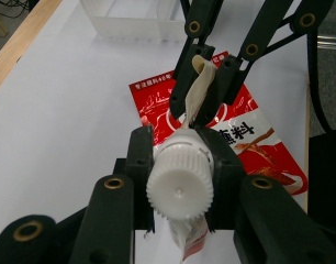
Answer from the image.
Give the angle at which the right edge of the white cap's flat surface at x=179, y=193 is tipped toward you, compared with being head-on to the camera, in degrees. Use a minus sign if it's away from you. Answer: -2
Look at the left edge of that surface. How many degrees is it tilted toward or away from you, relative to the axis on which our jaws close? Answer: Away by 5 degrees
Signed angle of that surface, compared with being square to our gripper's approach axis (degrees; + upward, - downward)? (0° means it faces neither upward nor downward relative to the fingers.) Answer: 8
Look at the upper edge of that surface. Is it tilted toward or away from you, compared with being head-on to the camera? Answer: Toward
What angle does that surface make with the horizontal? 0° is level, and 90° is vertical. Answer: 37 degrees
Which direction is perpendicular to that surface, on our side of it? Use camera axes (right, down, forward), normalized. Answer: (0.00, 0.16, -0.99)
